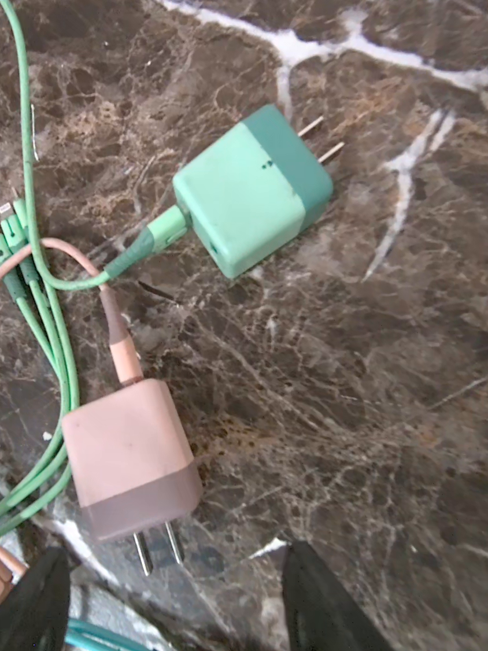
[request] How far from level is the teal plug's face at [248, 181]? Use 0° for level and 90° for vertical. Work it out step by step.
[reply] Normal (right, down, forward): [0.00, -0.14, -0.99]
Up: [0.00, -0.15, -0.99]
Result: 1°
